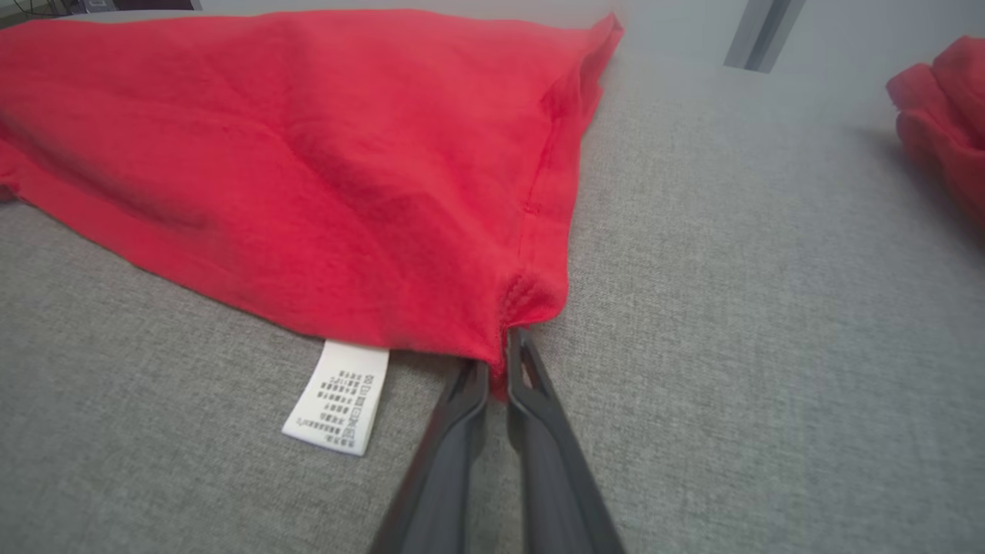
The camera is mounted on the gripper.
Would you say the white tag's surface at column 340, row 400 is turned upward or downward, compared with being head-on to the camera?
up
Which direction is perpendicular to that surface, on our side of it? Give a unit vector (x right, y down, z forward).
(-0.04, -0.48, -0.87)
